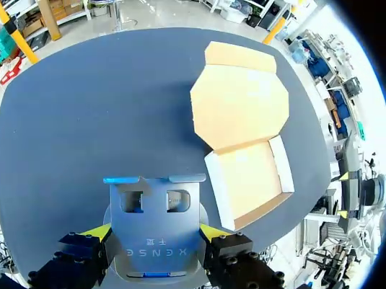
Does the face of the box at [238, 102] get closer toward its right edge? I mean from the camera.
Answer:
No
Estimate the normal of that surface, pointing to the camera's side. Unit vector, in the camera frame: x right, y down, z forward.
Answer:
[0.44, 0.27, -0.86]
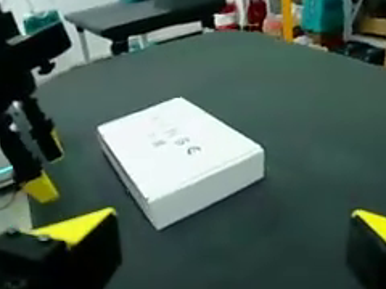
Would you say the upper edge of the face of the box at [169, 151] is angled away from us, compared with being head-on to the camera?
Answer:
Yes
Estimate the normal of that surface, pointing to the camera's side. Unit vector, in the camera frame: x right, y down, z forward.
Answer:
[-0.16, -0.83, -0.53]
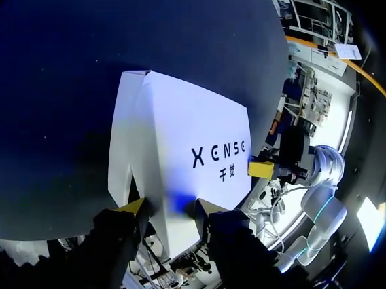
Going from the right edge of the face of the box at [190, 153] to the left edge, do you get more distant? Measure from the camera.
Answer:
No
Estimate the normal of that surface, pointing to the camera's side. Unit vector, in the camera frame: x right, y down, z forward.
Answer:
[0.78, -0.02, -0.63]
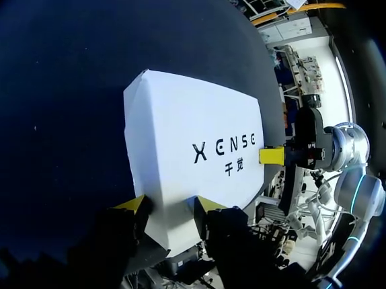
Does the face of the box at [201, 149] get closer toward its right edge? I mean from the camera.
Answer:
No
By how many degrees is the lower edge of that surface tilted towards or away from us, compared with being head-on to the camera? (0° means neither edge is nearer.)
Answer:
Away by 3°
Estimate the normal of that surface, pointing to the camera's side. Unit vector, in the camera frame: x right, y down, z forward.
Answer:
[0.67, 0.01, -0.74]
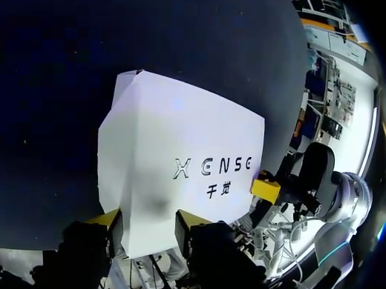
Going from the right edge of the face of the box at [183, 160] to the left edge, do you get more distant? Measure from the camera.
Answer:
No
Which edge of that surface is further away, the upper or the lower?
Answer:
Lower
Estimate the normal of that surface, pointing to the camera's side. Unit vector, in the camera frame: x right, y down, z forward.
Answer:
[0.67, 0.19, -0.72]
